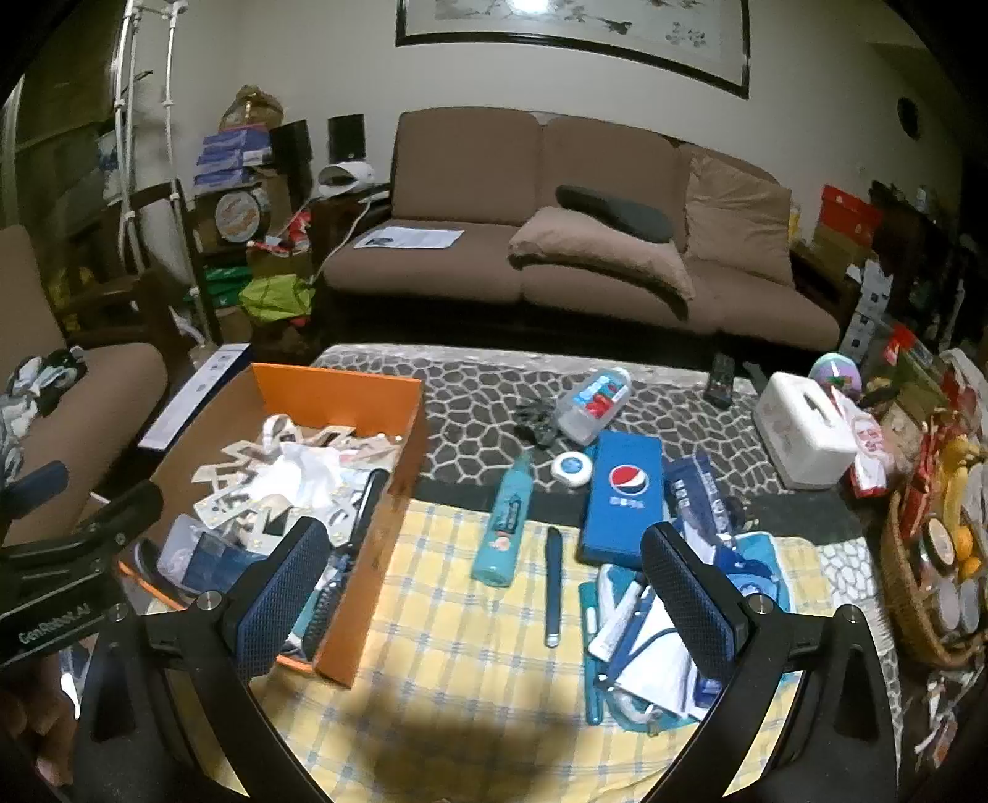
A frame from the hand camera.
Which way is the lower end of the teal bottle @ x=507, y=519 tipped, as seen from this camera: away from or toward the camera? Toward.
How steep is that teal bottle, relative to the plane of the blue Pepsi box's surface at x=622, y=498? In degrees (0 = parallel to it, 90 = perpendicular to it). 6 degrees.
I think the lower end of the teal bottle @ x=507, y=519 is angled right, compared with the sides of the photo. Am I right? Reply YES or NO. NO
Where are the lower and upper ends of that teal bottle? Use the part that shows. x=489, y=586 and x=525, y=451
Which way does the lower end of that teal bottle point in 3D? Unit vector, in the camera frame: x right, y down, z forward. (-0.22, 0.53, -0.82)
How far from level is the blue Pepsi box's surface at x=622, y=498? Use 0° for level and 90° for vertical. 5 degrees.
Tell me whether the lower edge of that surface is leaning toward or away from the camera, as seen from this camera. Toward.
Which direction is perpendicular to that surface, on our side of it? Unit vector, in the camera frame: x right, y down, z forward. (-0.02, -0.78, -0.63)
